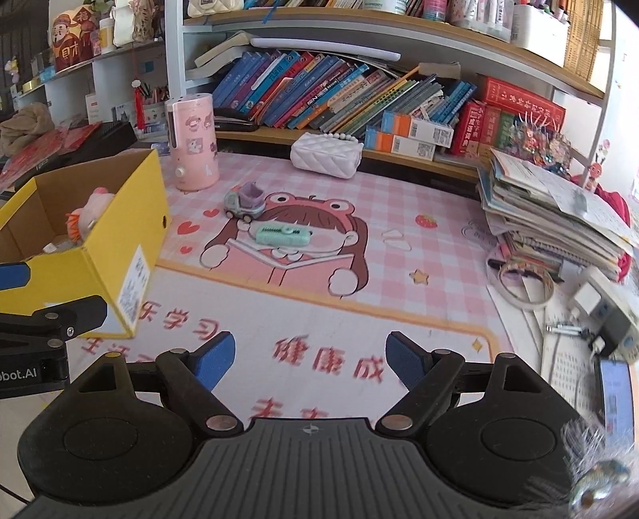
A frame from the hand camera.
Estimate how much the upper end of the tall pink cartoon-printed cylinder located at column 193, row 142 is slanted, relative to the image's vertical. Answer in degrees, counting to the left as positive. 9
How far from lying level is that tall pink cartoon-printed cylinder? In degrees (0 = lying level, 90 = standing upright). 87 degrees.
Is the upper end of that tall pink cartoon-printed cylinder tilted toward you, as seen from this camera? Yes.
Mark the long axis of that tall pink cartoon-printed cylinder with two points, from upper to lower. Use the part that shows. column 186, row 95 and column 202, row 189
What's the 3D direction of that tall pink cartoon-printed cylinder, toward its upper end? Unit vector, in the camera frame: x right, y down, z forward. x=0.03, y=-0.75, z=-0.66
